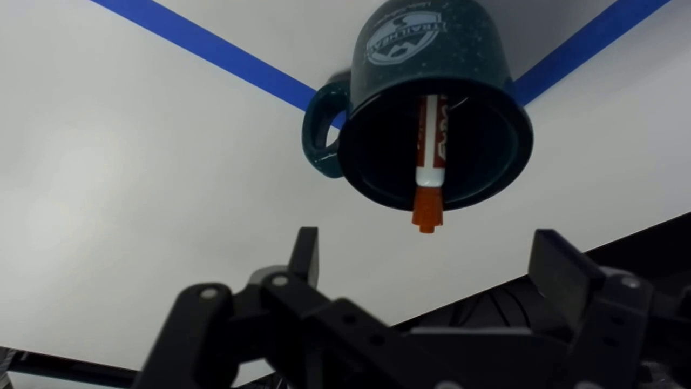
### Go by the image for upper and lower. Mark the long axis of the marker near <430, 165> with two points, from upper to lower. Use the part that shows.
<433, 95> and <426, 233>

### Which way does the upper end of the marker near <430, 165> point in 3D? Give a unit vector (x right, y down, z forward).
(0.02, -0.98, -0.18)

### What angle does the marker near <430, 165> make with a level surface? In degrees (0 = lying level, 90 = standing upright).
44 degrees

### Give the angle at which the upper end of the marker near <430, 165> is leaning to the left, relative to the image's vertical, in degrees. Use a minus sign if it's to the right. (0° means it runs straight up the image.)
-3

